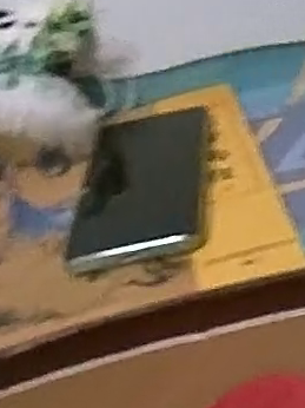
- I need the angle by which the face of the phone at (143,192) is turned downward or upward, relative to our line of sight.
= up by 62°
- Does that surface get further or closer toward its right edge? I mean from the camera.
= closer
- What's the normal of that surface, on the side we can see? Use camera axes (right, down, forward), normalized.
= x=-0.18, y=-0.86, z=-0.48
